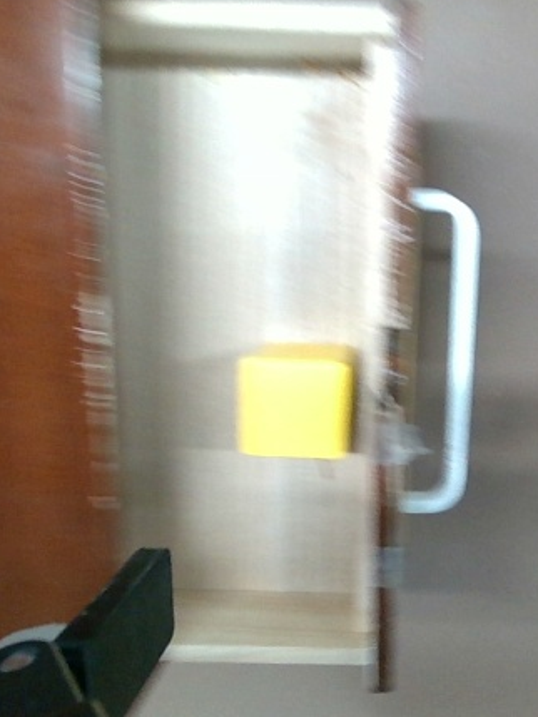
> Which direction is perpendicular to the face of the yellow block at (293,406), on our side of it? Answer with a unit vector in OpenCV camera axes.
(-0.18, 0.20, -0.96)
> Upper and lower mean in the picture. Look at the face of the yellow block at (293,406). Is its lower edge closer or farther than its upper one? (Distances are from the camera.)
Farther.
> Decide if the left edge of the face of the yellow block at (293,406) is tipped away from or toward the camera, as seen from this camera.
Away from the camera.
